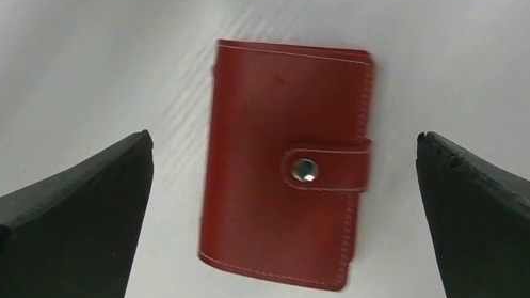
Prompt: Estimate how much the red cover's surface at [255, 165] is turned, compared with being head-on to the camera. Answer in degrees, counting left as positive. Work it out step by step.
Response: Normal (right, down, forward): (-0.20, 0.18, -0.96)
Result: 13

